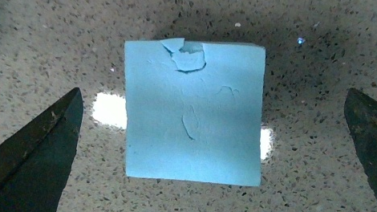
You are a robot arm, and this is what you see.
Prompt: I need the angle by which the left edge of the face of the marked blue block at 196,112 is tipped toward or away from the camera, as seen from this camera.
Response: 5 degrees away

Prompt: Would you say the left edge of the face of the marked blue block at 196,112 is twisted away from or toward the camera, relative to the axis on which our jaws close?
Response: away

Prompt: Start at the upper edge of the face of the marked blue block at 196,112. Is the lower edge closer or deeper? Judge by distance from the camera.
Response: deeper

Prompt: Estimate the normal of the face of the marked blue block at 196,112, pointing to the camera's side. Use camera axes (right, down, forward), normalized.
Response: (-0.11, 0.14, -0.98)

